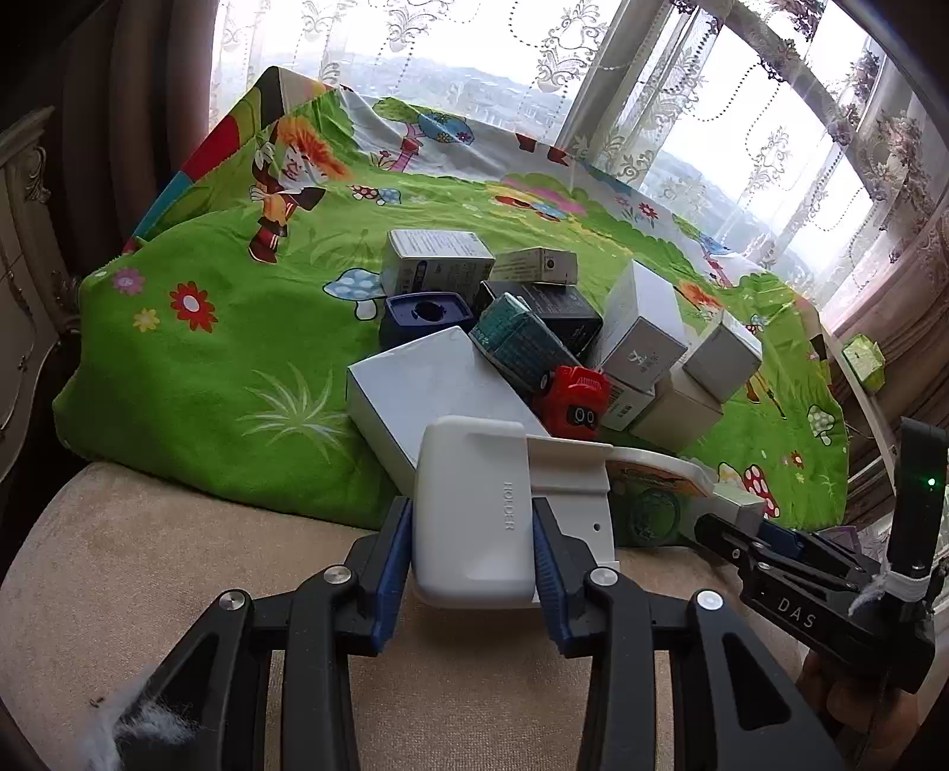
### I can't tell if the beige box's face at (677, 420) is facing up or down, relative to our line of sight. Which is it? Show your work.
Normal (right, down, forward): (-0.20, 0.70, -0.69)
Result: Down

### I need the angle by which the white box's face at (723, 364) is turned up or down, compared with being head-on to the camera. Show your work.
Normal (right, down, forward): (-0.63, 0.50, -0.60)
Result: 26° down

